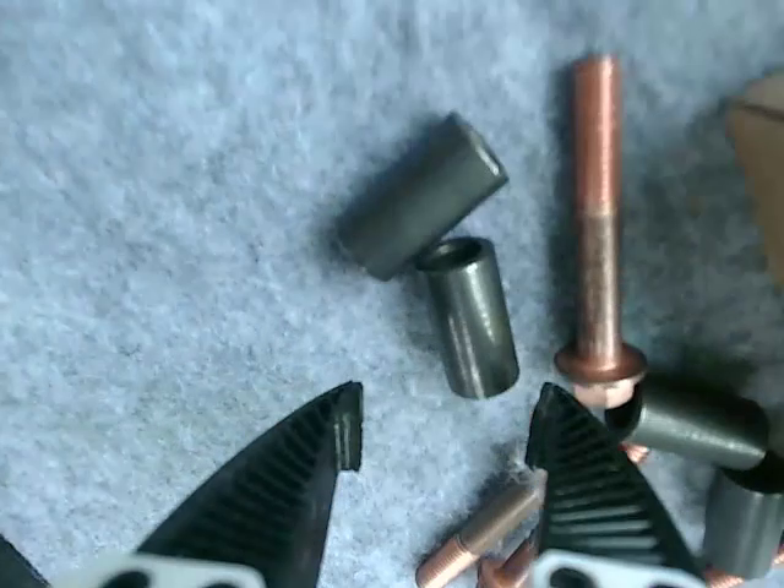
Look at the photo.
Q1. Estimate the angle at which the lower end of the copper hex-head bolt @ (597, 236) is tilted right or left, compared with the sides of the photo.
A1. left by 1 degree

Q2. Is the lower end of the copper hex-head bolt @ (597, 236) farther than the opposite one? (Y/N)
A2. Y

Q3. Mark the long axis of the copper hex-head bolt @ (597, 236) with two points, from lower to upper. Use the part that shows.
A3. (596, 405) and (599, 56)

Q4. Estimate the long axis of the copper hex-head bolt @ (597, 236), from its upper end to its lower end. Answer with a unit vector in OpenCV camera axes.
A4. x=0.15, y=0.90, z=0.41

